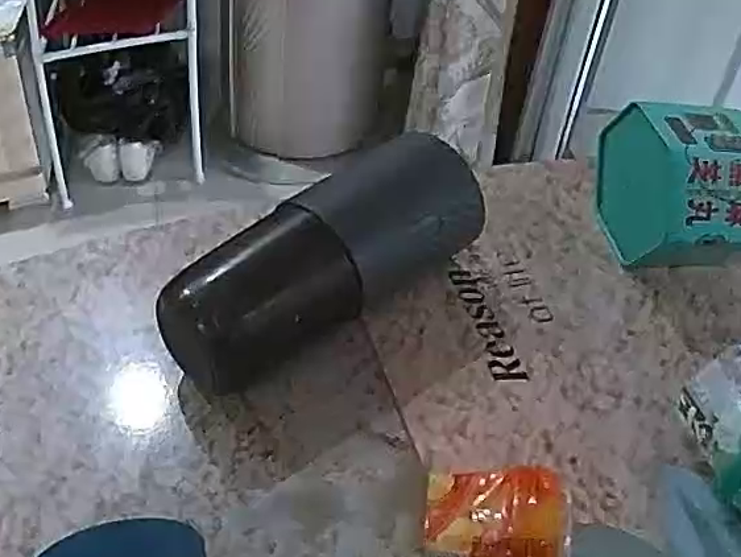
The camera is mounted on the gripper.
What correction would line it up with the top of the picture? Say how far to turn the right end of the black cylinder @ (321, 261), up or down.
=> turn it 33° down
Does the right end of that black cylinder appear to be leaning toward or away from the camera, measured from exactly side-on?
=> away
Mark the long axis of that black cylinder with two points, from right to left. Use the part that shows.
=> (470, 168) and (177, 362)
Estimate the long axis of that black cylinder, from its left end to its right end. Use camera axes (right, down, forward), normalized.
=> x=0.74, y=-0.50, z=0.46
